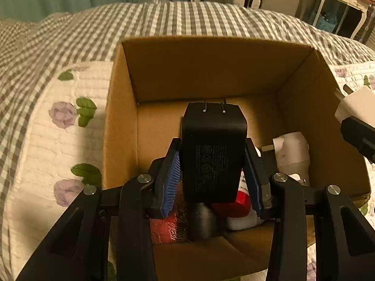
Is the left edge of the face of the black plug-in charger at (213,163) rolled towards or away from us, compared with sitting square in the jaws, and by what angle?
0°
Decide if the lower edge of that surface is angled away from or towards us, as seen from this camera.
away
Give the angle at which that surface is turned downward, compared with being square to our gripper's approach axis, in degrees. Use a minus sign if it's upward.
3
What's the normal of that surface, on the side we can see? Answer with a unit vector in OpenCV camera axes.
x=-0.09, y=0.53, z=-0.85
